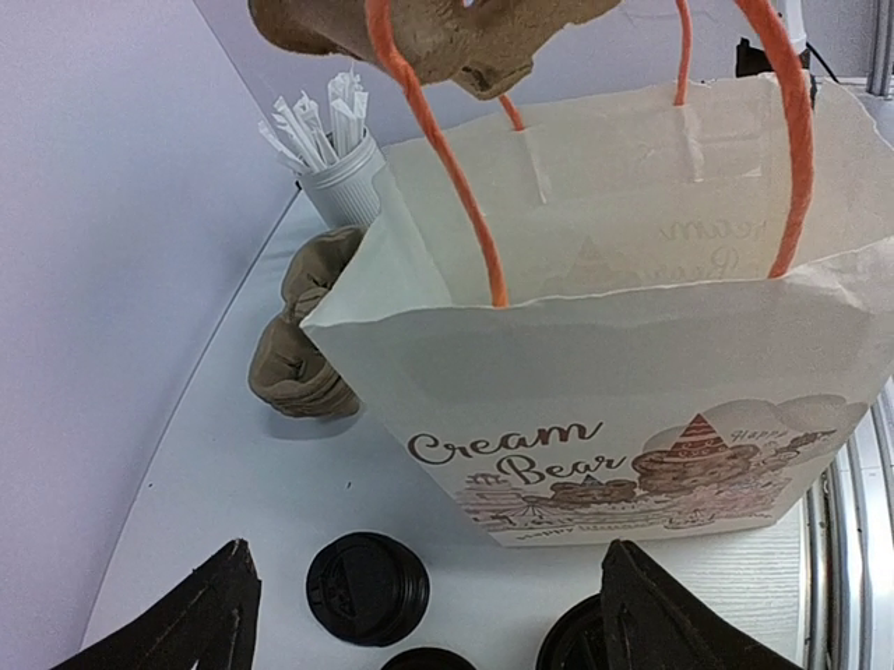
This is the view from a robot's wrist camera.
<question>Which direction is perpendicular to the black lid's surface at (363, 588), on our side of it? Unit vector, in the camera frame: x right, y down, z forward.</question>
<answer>(-0.33, -0.60, -0.73)</answer>
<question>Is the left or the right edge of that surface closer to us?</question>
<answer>Right</answer>
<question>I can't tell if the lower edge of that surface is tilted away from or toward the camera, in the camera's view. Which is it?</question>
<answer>Toward</answer>
